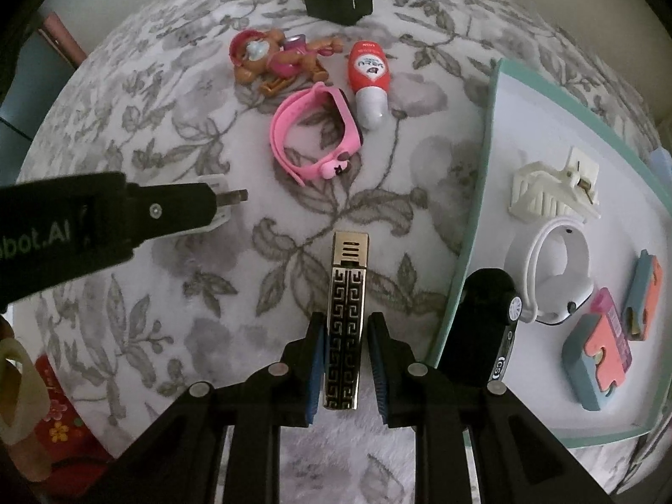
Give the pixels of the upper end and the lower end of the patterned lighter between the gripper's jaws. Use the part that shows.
(354, 232) and (337, 409)
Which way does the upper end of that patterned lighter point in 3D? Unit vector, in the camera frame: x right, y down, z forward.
(0.09, -0.99, 0.09)
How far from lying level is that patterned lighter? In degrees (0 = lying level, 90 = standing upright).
5 degrees
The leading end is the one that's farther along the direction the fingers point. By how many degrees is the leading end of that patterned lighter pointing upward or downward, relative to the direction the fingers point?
upward by 70 degrees
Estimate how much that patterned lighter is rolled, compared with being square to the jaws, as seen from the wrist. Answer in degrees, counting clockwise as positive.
5
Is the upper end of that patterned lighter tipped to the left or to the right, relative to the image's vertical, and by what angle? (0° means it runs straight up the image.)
to the right by 5 degrees
